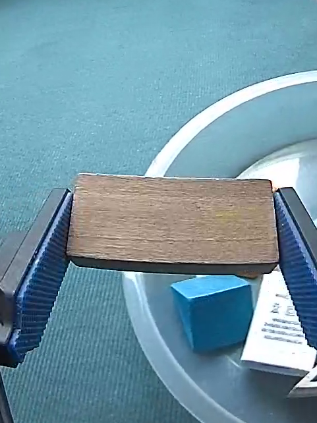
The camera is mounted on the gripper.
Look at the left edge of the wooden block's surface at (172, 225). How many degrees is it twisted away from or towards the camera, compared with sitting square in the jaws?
1 degree away
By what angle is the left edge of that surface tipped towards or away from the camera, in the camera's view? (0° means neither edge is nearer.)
1 degree away
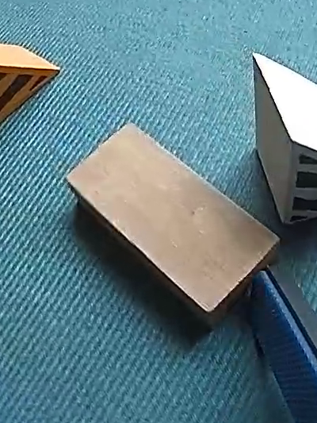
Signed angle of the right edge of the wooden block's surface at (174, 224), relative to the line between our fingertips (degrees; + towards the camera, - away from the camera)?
13
